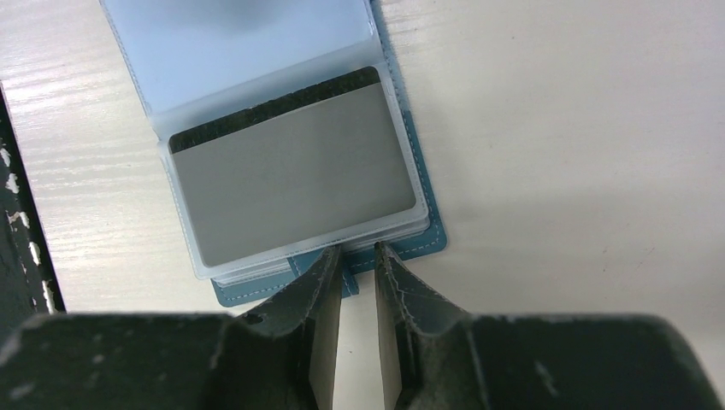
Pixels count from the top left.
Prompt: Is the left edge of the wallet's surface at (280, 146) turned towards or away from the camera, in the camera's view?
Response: Away.

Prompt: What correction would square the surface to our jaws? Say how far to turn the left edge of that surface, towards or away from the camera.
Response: Turn it towards the camera by 5°.

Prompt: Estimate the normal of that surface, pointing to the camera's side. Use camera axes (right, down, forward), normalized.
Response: [-0.09, 0.04, -1.00]

